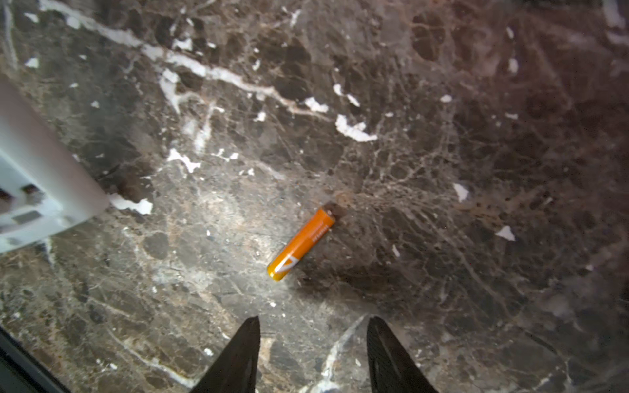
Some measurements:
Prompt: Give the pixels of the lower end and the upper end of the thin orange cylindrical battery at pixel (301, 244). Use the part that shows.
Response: (271, 277) and (329, 213)

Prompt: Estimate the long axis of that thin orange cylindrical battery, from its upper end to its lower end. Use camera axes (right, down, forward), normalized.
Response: (-0.68, 0.72, 0.11)

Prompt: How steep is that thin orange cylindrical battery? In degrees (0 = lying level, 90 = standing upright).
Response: 3°

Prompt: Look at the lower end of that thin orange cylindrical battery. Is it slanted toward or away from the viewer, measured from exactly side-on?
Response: away

